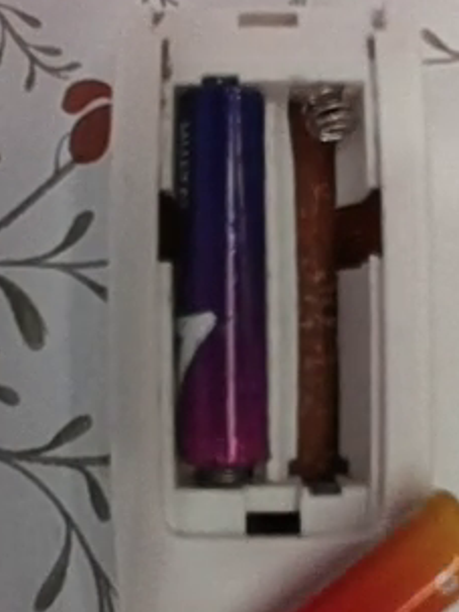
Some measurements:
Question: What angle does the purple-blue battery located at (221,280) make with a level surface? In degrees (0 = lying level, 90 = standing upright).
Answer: 1°

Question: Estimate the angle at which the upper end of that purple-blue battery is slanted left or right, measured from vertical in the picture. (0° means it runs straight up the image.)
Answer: 0°

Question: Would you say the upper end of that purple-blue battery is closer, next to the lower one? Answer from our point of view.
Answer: no

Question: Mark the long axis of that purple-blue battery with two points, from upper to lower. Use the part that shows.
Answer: (222,77) and (224,484)

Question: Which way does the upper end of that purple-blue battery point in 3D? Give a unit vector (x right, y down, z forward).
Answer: (-0.01, -1.00, 0.09)

